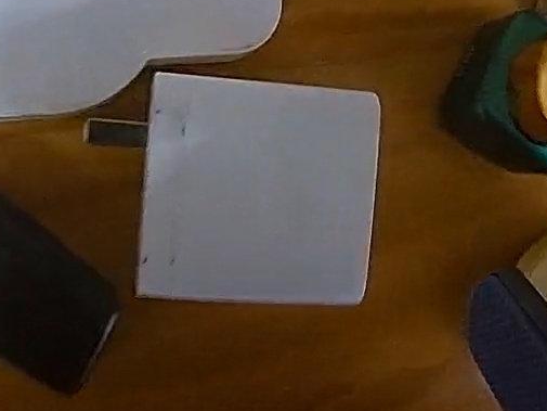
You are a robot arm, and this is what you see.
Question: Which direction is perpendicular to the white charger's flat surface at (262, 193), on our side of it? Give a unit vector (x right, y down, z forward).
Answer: [0.26, 0.09, -0.96]

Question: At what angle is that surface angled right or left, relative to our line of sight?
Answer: 14 deg right.

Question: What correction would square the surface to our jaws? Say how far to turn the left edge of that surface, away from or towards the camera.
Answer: Turn it 7 deg away from the camera.

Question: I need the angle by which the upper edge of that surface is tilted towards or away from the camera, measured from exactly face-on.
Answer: 4 deg towards.

